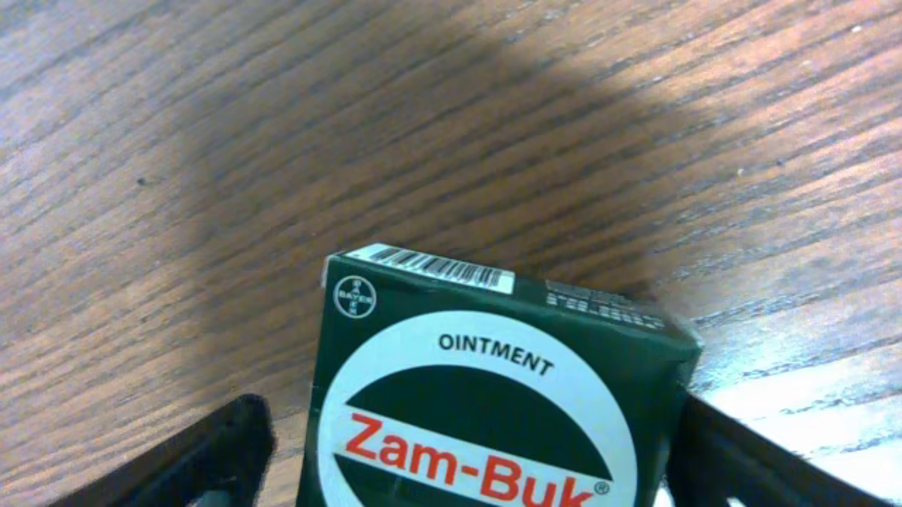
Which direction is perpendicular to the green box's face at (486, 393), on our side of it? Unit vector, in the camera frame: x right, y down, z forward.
(-0.18, 0.10, -0.98)
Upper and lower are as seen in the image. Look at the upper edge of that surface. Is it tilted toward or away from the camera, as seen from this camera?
toward
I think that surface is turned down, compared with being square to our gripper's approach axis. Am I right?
nope
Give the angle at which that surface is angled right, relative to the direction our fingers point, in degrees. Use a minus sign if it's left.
-11
